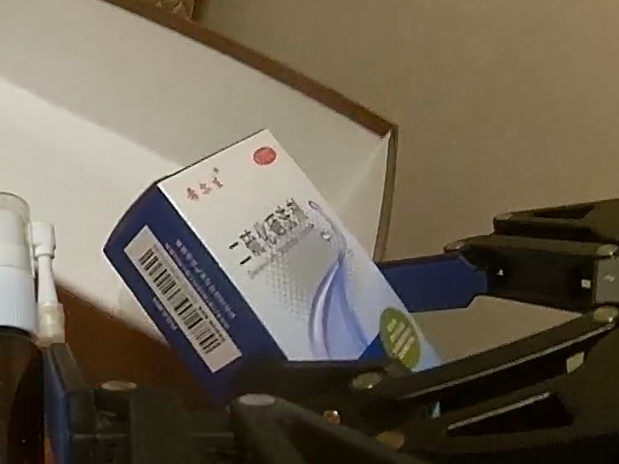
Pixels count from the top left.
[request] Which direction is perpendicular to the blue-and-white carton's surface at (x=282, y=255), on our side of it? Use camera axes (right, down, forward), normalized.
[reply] x=0.61, y=-0.48, z=-0.63
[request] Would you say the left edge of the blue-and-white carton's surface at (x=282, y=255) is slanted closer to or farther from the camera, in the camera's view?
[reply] closer
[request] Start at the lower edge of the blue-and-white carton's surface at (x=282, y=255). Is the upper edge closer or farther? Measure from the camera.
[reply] farther
